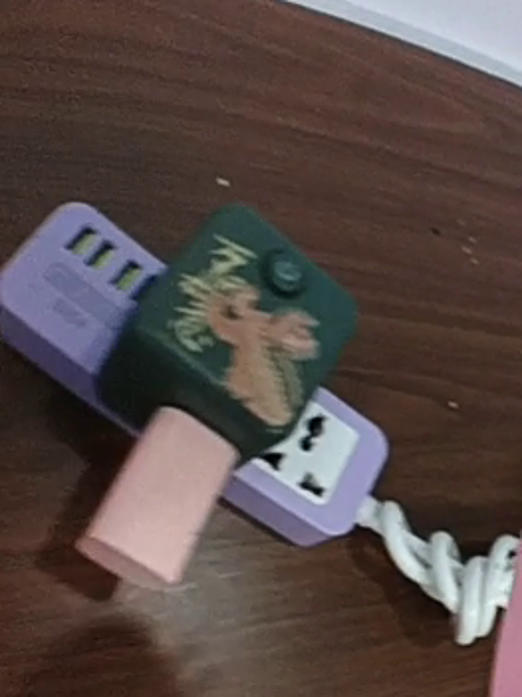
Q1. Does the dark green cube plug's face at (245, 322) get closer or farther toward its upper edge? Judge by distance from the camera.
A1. farther

